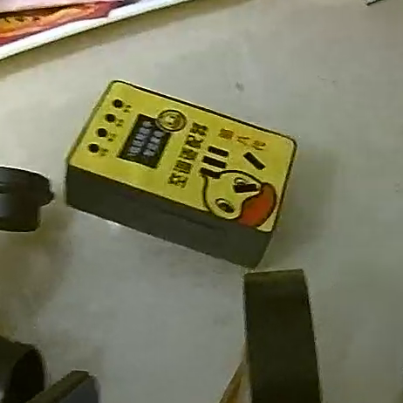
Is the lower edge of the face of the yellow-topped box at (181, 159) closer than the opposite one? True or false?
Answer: true
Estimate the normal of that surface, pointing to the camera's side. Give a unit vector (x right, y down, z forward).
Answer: x=0.16, y=-0.58, z=-0.80
